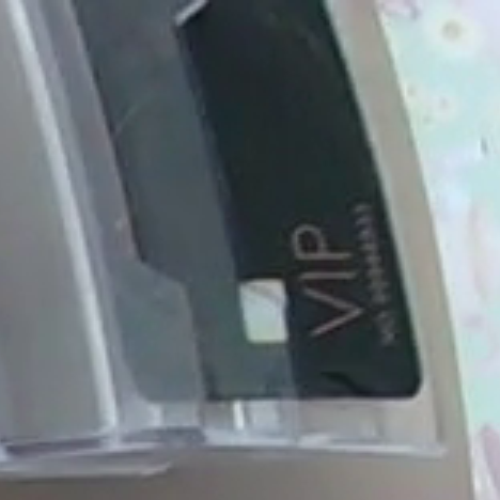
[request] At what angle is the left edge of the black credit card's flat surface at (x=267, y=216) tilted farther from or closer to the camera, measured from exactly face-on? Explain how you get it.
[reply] Normal (right, down, forward): x=0.05, y=-0.17, z=-0.98
Result: closer by 4 degrees
